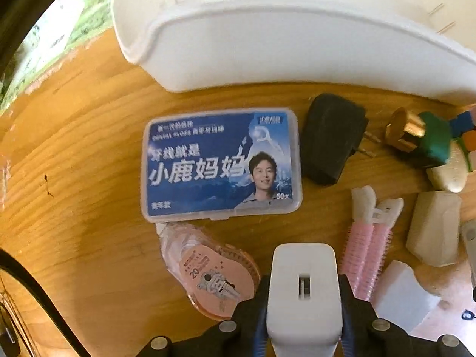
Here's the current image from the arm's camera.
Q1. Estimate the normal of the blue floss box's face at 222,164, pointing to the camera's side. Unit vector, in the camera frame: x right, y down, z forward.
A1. x=-0.08, y=-0.13, z=-0.99

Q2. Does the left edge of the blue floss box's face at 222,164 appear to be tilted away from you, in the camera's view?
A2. yes

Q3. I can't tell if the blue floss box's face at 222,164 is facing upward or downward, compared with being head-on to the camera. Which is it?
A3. upward

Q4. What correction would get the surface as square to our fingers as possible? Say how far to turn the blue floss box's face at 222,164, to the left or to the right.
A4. turn it 11 degrees to the left

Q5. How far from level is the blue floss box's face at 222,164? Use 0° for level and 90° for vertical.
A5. 2 degrees

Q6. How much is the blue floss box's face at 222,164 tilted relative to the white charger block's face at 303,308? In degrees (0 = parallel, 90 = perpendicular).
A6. 60 degrees

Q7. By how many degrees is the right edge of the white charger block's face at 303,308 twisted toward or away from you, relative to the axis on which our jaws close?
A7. 3 degrees toward me

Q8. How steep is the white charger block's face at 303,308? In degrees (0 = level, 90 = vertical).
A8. 60 degrees

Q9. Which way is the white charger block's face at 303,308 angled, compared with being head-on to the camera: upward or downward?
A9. upward

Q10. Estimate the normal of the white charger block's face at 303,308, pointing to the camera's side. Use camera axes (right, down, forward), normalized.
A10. x=-0.17, y=-0.91, z=-0.36

